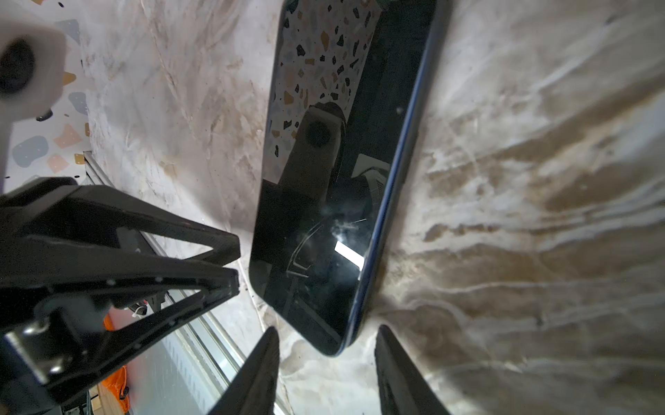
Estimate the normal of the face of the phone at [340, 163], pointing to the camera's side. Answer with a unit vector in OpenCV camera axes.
(-0.57, 0.11, -0.82)

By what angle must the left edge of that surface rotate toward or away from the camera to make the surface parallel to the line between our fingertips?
turn it 36° toward the camera

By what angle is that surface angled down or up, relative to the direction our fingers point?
20° up

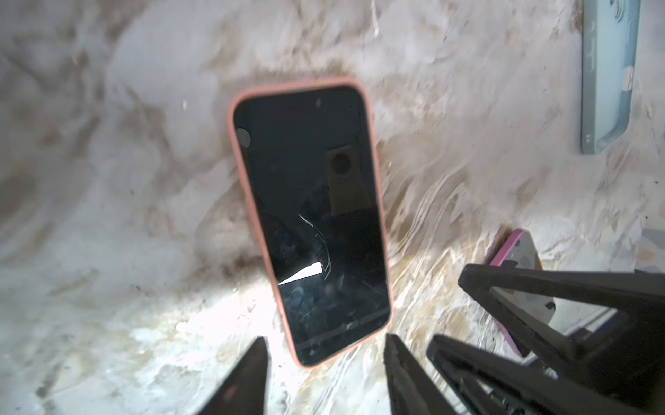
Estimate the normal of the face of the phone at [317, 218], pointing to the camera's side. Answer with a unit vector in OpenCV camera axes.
(0.42, 0.15, -0.90)

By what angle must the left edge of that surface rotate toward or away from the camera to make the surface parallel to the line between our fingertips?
turn it 23° away from the camera

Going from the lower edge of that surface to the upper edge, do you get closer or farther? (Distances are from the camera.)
closer

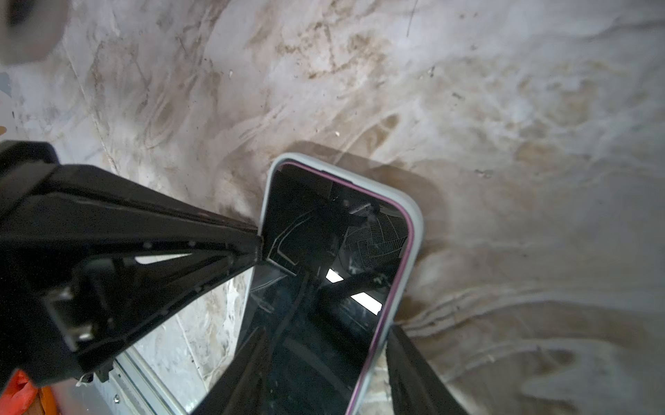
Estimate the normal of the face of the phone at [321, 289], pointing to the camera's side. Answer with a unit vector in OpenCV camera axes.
(-0.48, 0.08, -0.87)

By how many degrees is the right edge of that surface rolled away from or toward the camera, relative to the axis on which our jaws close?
30° toward

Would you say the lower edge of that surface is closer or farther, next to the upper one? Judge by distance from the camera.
farther

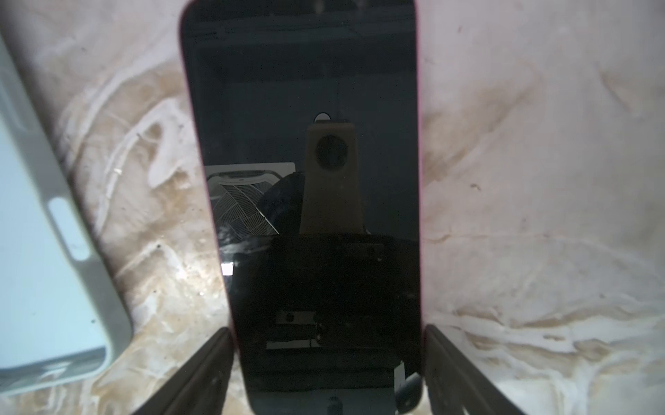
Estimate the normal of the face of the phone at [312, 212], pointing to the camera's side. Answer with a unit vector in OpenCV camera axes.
(0.01, 0.16, -0.99)

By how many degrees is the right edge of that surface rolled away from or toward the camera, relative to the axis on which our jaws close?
1° toward

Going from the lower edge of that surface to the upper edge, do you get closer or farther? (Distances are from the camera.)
closer

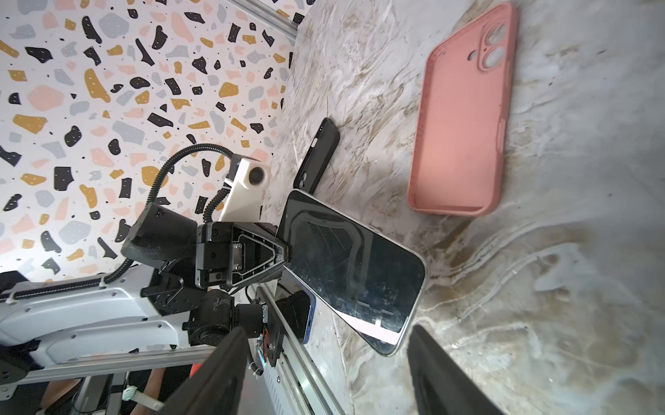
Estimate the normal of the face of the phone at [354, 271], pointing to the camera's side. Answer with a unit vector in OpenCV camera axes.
(-0.62, -0.13, -0.77)

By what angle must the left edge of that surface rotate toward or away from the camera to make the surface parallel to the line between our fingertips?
turn it 40° toward the camera

